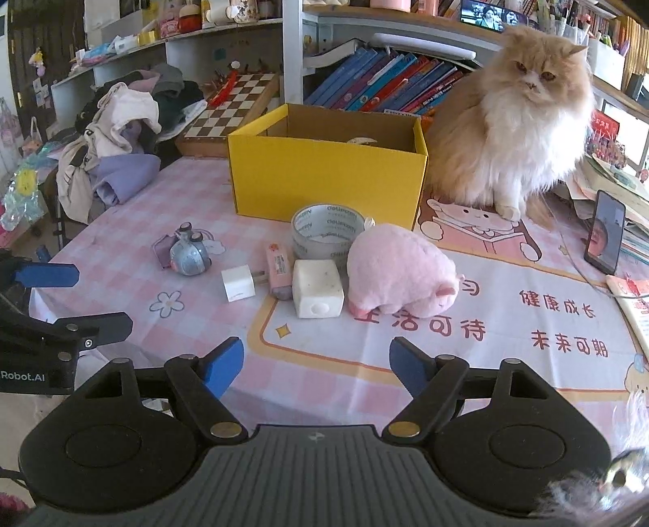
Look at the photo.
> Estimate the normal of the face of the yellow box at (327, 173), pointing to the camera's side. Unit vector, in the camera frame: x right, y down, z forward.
[-0.24, 0.64, -0.73]
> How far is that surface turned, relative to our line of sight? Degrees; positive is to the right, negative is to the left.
-14
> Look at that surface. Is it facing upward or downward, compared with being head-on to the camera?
down
